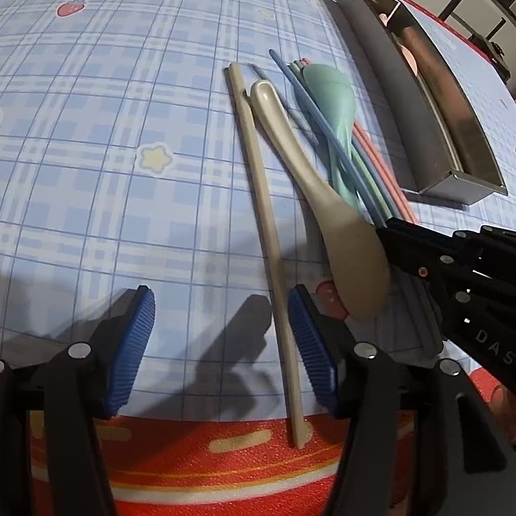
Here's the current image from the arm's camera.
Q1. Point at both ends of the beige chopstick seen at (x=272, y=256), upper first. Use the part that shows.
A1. (x=232, y=63) and (x=299, y=449)

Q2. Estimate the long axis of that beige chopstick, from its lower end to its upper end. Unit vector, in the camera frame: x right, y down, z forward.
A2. [-0.16, -0.97, 0.17]

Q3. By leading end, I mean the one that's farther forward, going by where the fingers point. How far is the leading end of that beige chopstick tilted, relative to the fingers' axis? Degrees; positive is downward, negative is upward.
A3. -56

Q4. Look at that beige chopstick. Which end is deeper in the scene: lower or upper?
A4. upper

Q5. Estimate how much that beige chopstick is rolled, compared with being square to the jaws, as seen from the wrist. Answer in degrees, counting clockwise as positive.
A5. -9

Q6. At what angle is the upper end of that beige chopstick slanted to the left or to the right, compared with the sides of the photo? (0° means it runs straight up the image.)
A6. left by 10 deg

